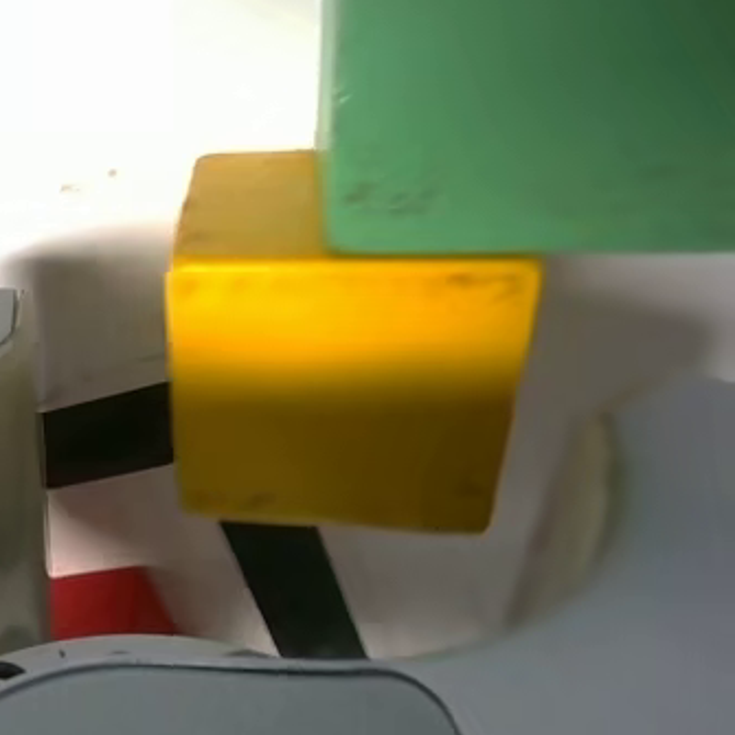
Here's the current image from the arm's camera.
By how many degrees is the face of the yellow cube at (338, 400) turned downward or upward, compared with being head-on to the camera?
Down by 33 deg
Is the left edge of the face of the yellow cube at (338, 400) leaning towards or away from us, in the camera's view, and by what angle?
Towards by 2 deg
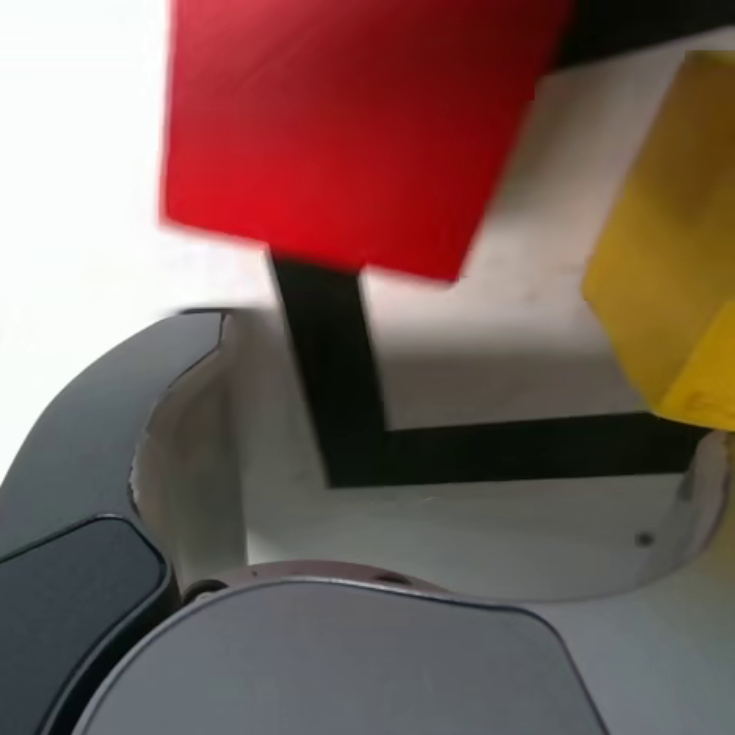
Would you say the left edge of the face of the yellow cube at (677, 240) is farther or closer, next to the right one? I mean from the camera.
Farther
